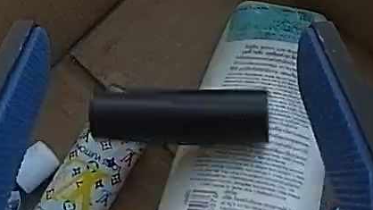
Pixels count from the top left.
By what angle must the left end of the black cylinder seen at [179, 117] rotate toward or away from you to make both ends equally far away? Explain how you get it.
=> Ends: left [88, 115]; right [269, 116]
Axis, right to left (right, down, forward): [-1.00, 0.00, 0.05]
Result: Turn it toward me by 3°
